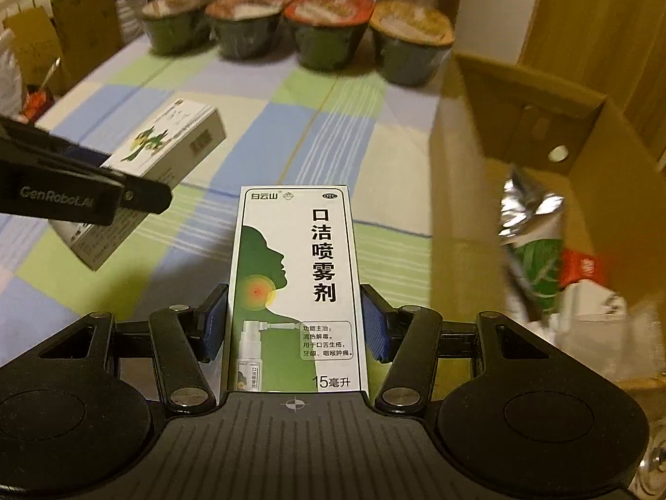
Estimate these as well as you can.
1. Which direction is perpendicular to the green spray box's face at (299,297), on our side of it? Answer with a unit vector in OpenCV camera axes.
[0.07, -0.56, -0.83]
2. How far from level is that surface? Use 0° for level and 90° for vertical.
2°
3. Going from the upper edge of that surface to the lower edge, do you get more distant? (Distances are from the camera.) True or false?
false
